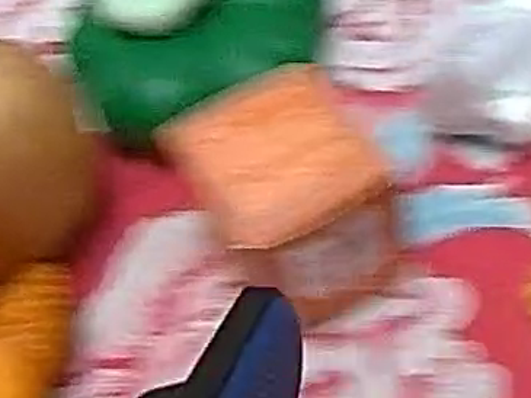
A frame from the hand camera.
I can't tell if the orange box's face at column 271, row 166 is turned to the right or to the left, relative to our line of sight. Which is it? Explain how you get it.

Normal (right, down, forward): (-0.16, -0.61, -0.78)
Result: To the left

